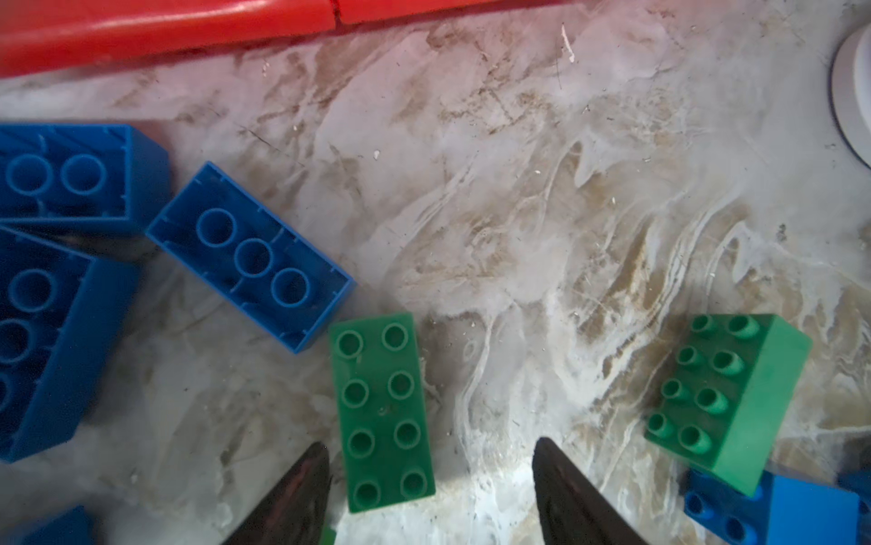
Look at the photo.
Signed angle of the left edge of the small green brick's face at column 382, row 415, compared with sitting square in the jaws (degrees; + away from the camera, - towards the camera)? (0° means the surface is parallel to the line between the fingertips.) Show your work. Normal (right, down, forward): [0.14, -0.14, -0.98]
Line between the fingertips: [1.00, 0.00, 0.03]
Result: -7
